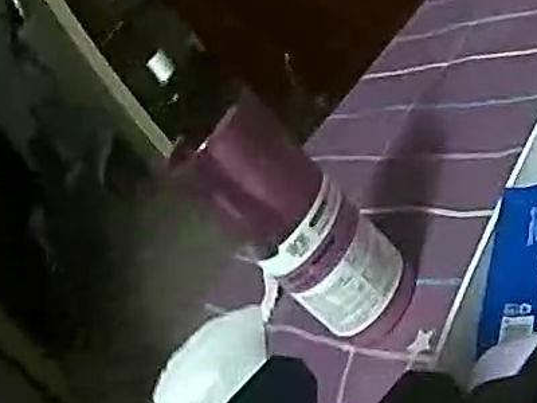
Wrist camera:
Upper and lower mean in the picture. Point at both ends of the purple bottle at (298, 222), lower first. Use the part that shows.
(390, 328) and (215, 110)

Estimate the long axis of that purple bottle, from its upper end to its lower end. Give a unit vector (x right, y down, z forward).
[0.63, 0.72, 0.29]

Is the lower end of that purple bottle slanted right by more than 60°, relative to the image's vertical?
no

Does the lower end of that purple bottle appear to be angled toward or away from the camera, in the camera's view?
away from the camera

